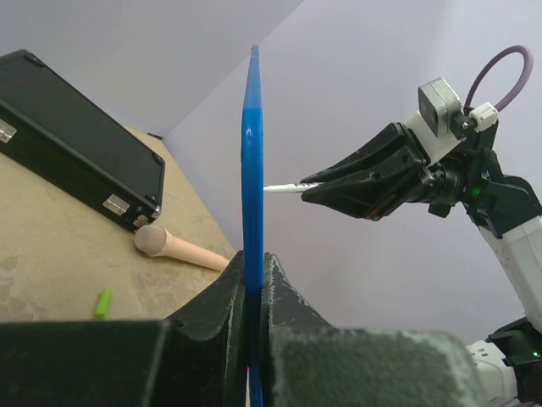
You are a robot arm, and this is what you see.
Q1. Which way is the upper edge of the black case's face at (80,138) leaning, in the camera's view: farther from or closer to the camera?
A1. farther from the camera

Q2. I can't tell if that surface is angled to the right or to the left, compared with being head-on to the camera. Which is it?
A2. to the right

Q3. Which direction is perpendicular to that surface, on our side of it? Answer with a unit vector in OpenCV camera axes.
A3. (0.75, -0.62, -0.21)

